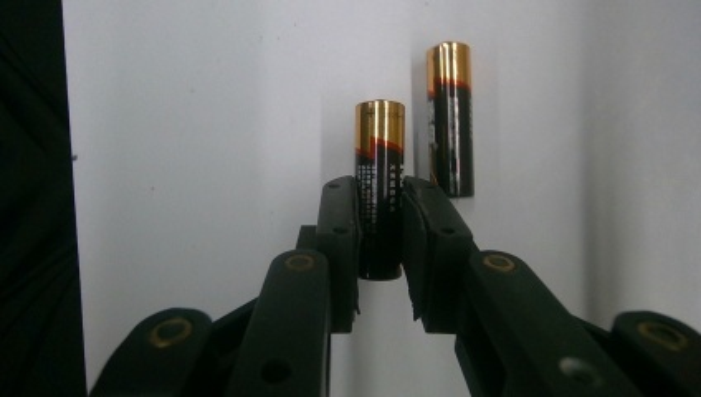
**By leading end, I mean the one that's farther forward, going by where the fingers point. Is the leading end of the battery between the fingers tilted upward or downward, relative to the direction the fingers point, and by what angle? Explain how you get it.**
Ends: upper 378,99; lower 379,278
Axis, lower to upper (right, down, forward): x=0.00, y=-1.00, z=-0.02
Fingers: x=-0.01, y=-0.31, z=0.95
Result: up by 73 deg

